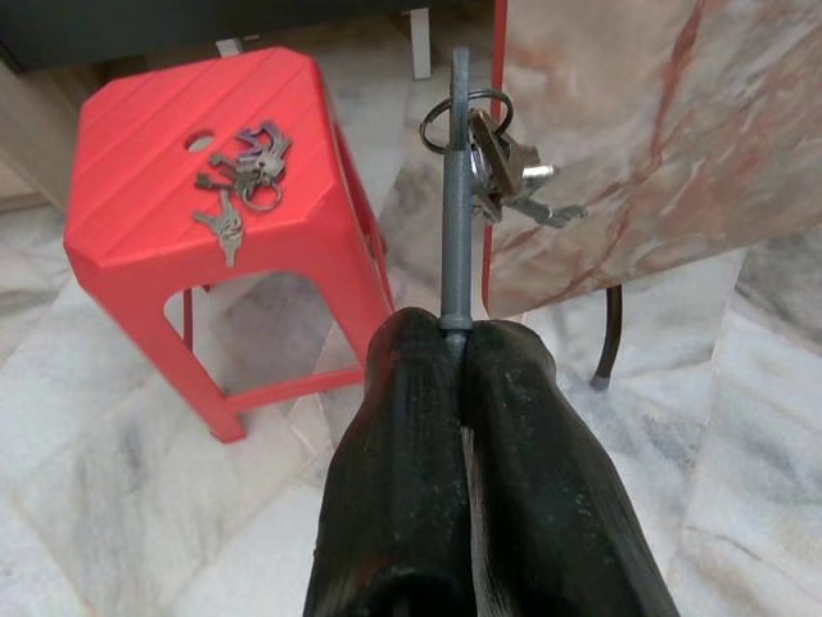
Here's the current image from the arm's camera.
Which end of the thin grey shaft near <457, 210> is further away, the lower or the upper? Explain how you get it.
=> Ends: lower <454, 357>; upper <460, 48>
Axis, upper to lower (right, down, forward): (-0.05, 0.92, -0.38)
Result: upper
